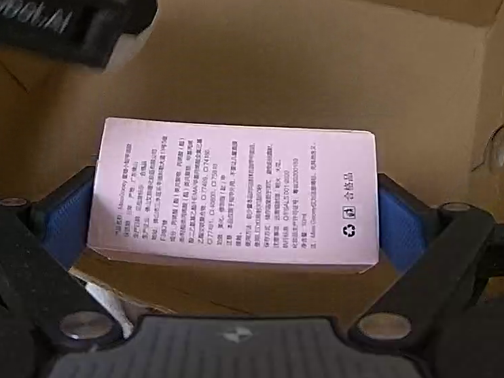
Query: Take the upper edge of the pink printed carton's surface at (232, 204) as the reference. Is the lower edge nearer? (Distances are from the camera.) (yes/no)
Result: yes
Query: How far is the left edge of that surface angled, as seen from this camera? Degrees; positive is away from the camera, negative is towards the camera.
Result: -1
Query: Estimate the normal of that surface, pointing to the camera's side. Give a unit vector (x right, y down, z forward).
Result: x=0.05, y=-0.29, z=-0.96
